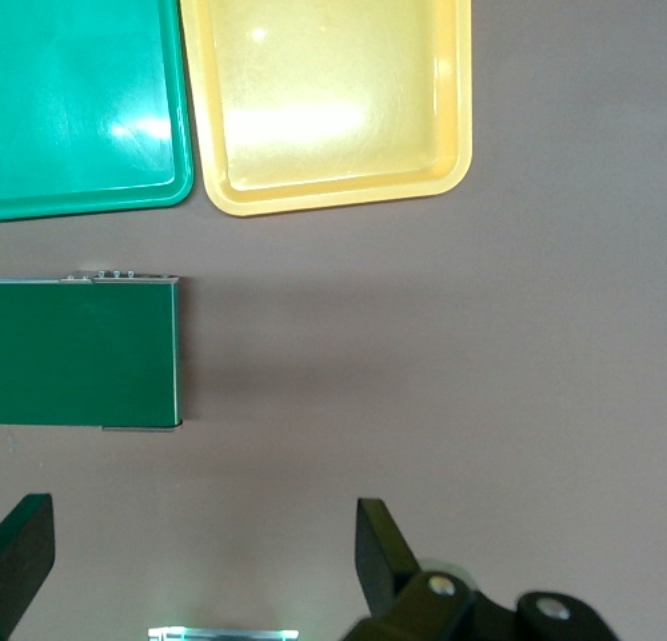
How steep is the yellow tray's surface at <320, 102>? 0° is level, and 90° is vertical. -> 0 degrees.
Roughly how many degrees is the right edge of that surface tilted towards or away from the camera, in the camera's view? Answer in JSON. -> {"direction": "away", "degrees": 7}
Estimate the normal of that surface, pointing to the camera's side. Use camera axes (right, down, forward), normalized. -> [0.14, 0.24, -0.96]
